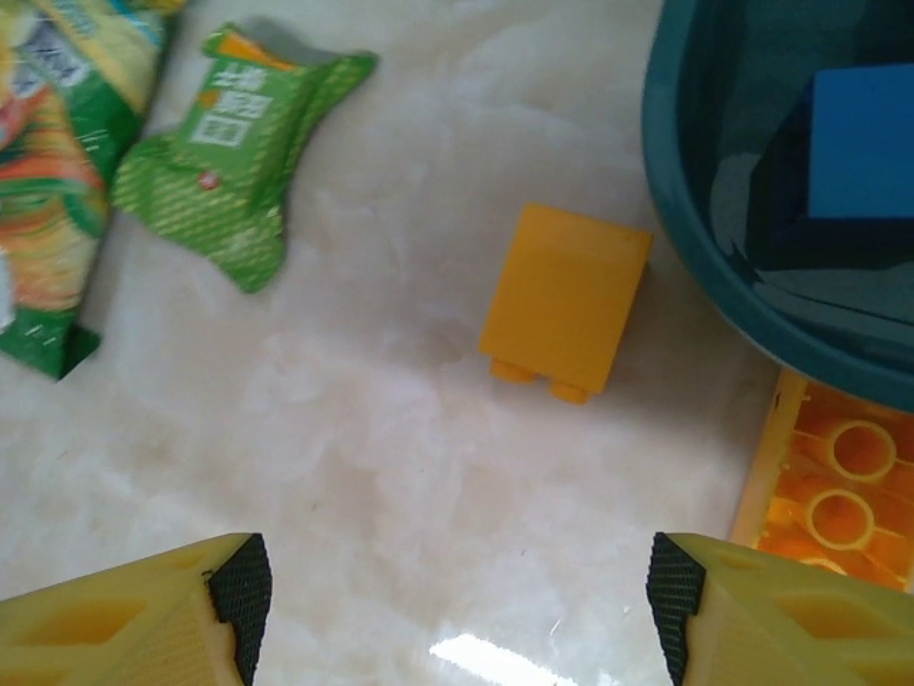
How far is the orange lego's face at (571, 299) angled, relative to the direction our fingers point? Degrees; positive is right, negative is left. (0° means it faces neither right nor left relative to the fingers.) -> -20
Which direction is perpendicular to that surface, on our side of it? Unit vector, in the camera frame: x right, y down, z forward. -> [-0.30, -0.05, -0.95]
